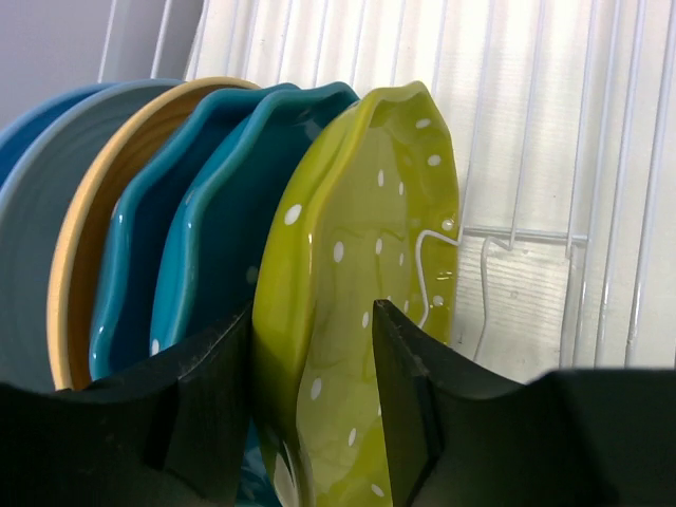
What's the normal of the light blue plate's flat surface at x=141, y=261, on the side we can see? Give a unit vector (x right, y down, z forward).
[0.76, 0.05, -0.65]

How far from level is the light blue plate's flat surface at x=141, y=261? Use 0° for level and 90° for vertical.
68°

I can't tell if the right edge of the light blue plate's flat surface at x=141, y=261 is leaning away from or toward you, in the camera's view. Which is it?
away

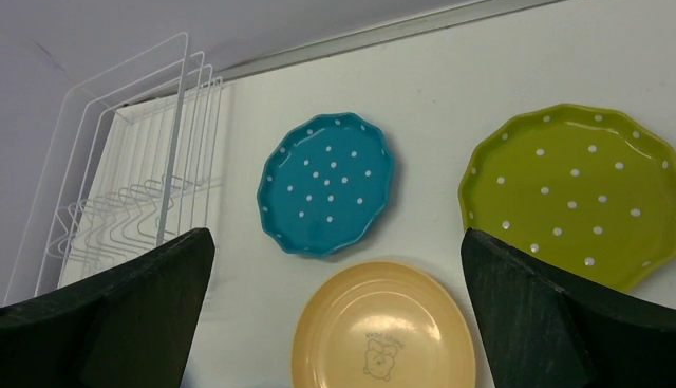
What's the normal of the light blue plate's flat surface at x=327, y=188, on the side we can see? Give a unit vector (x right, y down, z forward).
[-0.45, -0.33, -0.83]

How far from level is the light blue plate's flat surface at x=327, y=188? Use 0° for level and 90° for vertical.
1°

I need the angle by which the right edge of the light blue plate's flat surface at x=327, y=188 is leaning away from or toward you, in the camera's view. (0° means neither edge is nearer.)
30° toward

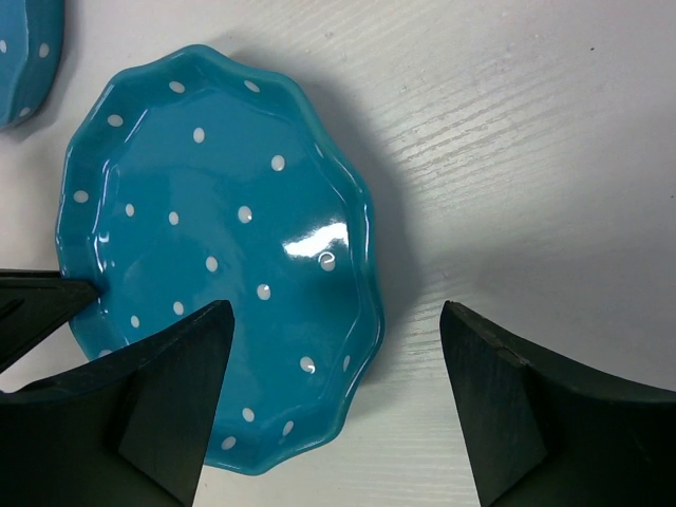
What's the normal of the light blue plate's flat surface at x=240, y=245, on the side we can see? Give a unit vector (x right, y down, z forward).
[-0.44, 0.18, -0.88]

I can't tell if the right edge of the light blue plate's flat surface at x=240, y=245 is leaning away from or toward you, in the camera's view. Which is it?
toward

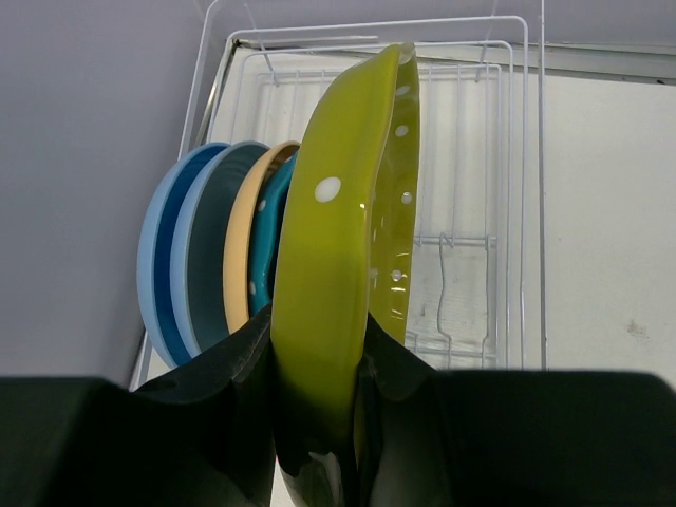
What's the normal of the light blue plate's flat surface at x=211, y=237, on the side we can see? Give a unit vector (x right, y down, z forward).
[0.94, 0.01, -0.34]

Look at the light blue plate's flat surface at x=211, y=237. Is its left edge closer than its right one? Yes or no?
yes

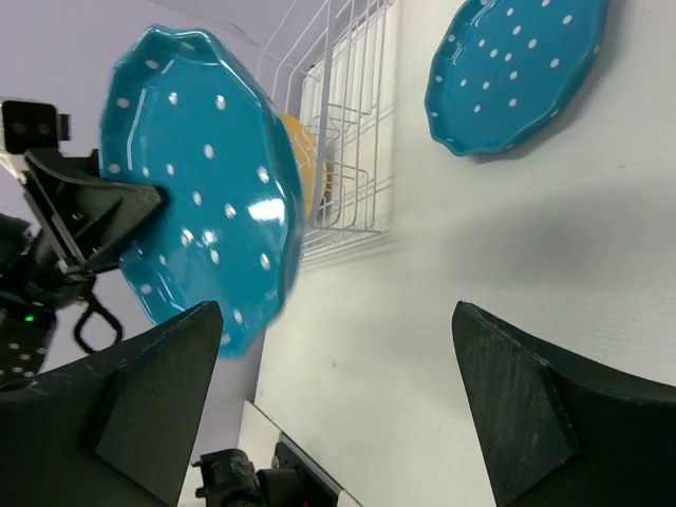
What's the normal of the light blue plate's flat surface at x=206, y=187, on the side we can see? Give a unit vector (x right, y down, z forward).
[-0.65, 0.20, -0.74]

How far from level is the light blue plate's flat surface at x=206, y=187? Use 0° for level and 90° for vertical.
29°

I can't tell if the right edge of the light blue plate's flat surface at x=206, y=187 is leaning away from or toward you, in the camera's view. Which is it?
toward

